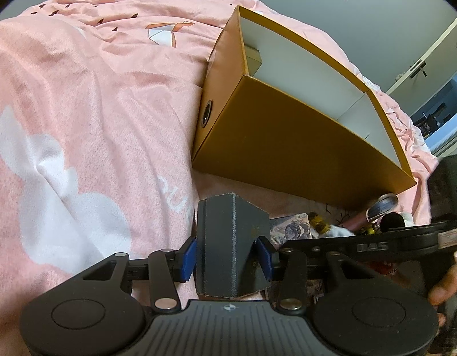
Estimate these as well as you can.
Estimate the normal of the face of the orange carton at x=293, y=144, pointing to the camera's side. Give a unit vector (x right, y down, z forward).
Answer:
(-0.02, 0.85, -0.52)
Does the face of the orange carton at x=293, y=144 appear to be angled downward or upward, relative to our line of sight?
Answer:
Downward.
